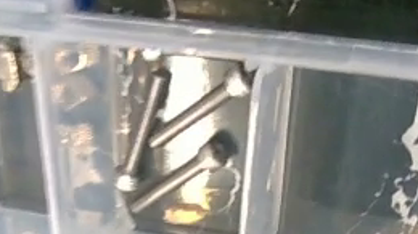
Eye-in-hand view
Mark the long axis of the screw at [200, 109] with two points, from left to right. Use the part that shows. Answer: [149, 145] and [252, 72]
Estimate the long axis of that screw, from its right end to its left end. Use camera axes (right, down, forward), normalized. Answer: x=-0.77, y=0.51, z=0.38
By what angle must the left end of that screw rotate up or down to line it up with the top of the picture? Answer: Turn it 36 deg up
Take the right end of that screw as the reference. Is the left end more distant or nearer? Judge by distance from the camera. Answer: More distant
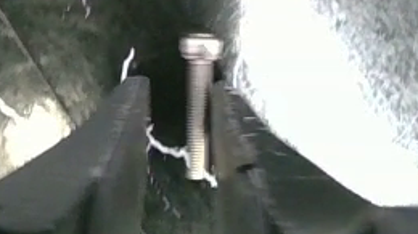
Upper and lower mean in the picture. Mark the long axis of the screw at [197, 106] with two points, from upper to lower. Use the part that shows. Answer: [201, 34] and [194, 180]
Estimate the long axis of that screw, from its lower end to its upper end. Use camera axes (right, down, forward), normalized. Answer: x=0.05, y=-0.94, z=-0.34
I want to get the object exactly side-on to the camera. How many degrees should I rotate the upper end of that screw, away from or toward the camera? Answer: Turn it 19 deg away from the camera
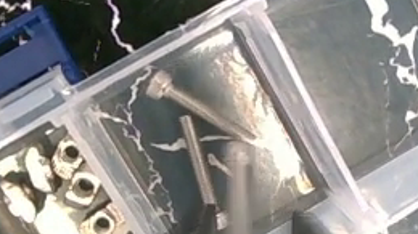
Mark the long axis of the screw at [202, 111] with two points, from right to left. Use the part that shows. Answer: [254, 142] and [150, 79]
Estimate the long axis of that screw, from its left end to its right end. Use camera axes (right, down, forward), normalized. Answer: x=0.85, y=0.51, z=0.14
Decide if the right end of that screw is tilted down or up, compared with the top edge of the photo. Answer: Down
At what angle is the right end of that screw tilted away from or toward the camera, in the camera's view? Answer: 7 deg away from the camera
